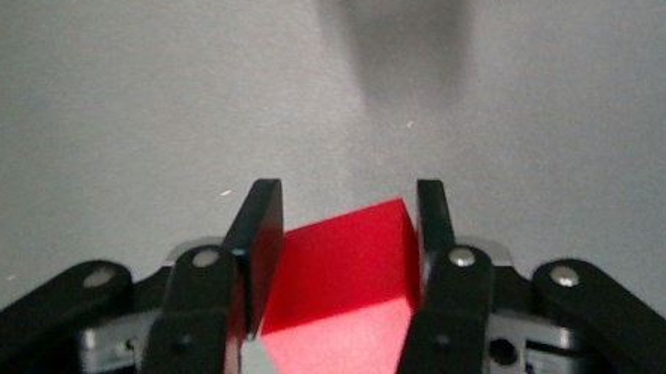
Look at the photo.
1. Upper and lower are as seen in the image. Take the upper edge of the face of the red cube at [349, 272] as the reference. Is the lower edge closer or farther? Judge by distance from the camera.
Closer.
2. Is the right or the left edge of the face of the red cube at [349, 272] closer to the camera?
The right edge.
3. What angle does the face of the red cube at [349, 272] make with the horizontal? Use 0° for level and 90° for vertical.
81°.
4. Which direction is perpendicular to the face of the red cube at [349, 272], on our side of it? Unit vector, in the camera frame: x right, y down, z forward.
[-0.27, -0.72, -0.65]
